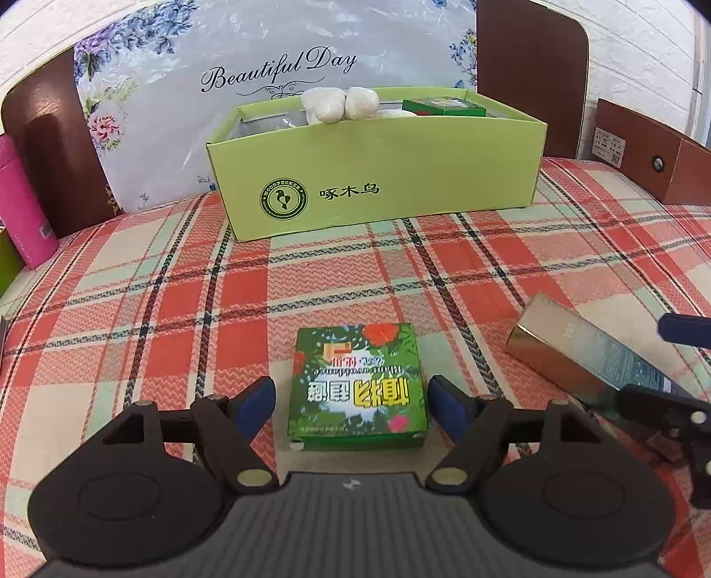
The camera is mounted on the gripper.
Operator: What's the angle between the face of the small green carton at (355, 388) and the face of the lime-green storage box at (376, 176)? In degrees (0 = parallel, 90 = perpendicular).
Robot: 89 degrees
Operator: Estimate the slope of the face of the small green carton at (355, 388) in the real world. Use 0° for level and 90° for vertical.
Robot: 2 degrees
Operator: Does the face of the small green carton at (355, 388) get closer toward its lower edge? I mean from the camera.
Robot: yes
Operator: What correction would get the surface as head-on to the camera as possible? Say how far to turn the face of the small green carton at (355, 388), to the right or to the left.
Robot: turn it 2 degrees right
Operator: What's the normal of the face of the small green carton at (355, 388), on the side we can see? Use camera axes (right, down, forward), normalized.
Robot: (-0.04, -0.71, -0.71)
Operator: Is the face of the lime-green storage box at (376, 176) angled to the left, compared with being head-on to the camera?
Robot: no
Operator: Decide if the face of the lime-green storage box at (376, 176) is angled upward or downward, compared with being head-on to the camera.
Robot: down
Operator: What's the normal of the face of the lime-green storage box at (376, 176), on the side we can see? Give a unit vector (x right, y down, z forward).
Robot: (0.18, 0.68, -0.71)
